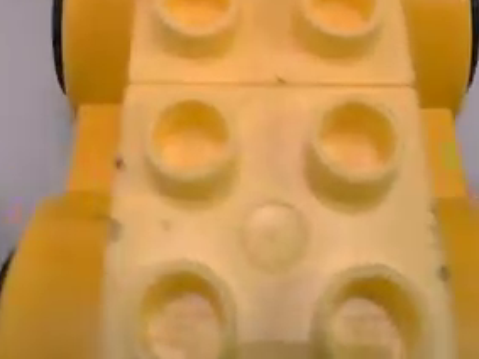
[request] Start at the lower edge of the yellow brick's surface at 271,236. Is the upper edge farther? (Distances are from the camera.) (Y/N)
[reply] Y
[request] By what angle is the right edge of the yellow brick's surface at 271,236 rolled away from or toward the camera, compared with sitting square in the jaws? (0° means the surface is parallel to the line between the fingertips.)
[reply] toward by 2°
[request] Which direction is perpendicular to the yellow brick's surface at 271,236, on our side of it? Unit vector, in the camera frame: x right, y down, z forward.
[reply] x=-0.02, y=-0.33, z=-0.94
